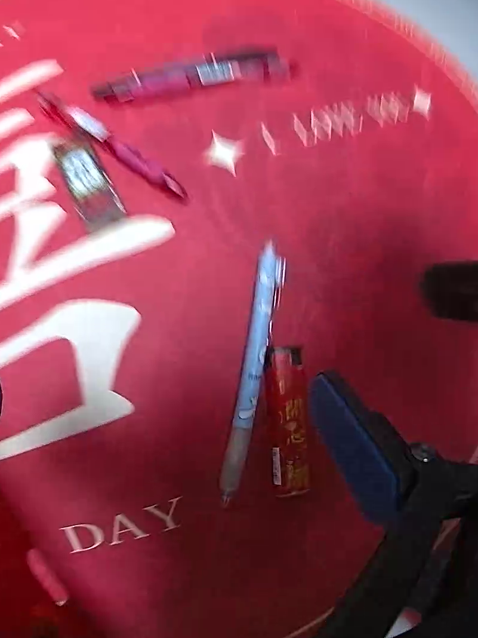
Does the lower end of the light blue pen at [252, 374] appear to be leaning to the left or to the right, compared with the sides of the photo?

left

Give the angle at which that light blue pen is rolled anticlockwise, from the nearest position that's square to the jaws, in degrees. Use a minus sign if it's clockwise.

-13

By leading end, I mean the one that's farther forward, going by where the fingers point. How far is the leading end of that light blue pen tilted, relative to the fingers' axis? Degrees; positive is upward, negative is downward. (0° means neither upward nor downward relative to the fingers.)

61

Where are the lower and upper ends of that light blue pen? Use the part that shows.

[222, 502] and [272, 243]

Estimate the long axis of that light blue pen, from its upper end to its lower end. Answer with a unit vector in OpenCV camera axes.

(-0.16, 0.98, -0.14)

